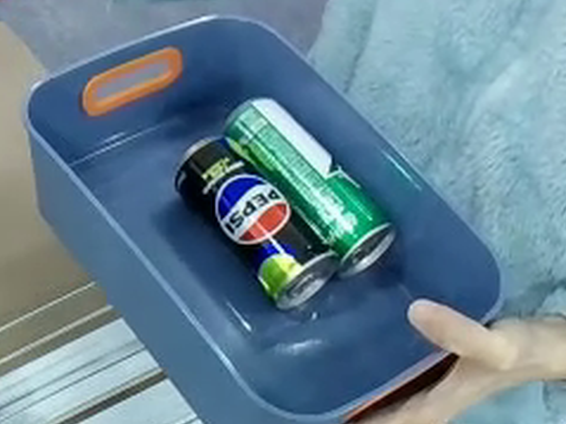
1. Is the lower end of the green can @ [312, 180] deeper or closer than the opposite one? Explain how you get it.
Ends: lower [381, 258]; upper [240, 105]
Axis, upper to lower (right, down, forward): [0.62, 0.70, -0.35]
Result: Closer
